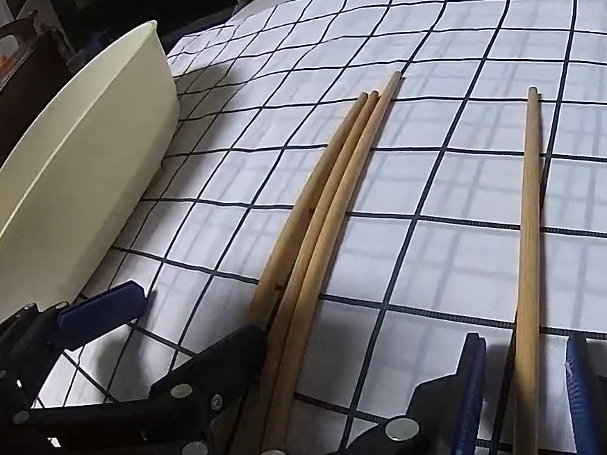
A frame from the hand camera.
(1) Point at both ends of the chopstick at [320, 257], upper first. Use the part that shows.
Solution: [398, 72] and [270, 450]
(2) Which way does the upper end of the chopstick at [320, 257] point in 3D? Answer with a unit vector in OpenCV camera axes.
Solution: (0.34, -0.80, 0.49)
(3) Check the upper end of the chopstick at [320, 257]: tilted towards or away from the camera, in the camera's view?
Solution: Away from the camera.
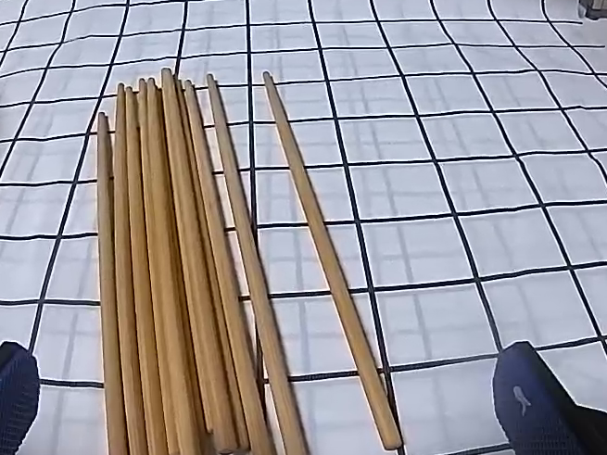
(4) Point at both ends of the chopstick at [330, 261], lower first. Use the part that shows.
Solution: [393, 450] and [264, 73]
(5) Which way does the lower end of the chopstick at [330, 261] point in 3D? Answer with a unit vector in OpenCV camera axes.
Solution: (0.23, 0.71, -0.66)
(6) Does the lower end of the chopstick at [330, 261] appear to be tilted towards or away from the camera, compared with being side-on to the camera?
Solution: Towards the camera.
